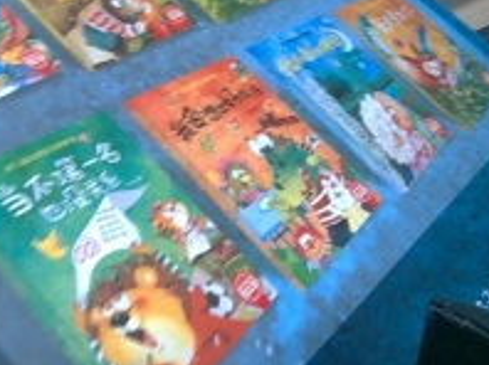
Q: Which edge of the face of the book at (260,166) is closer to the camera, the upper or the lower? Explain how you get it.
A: Normal (right, down, forward): [0.49, -0.60, -0.64]
Result: Lower.
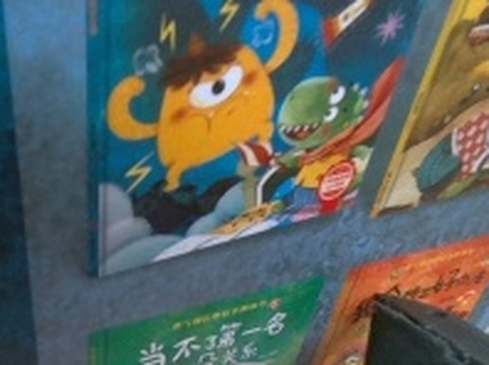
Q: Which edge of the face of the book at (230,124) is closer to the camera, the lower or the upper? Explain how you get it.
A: Normal (right, down, forward): [0.51, 0.42, -0.75]
Result: Upper.
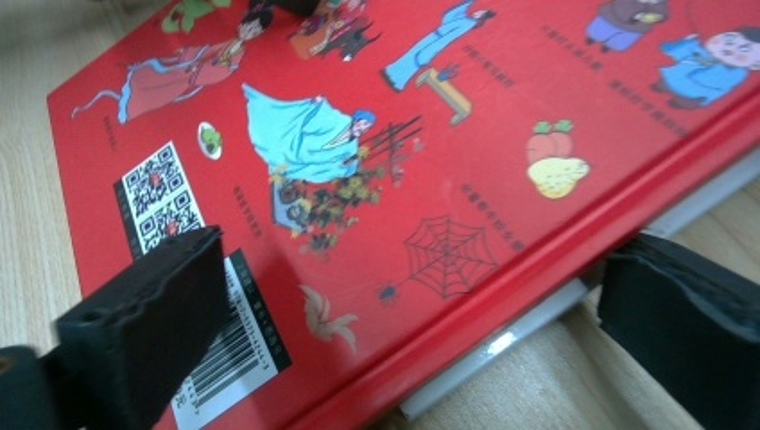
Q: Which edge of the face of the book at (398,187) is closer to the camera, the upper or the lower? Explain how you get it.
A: Normal (right, down, forward): [-0.27, -0.37, -0.89]
Result: Lower.
